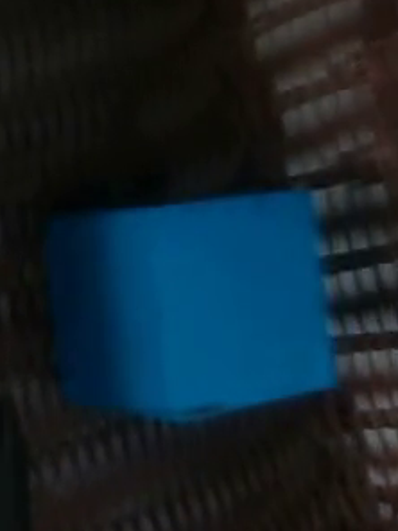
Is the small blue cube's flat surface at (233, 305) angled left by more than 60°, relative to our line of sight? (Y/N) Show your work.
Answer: Normal (right, down, forward): (0.58, -0.02, -0.82)
Result: N
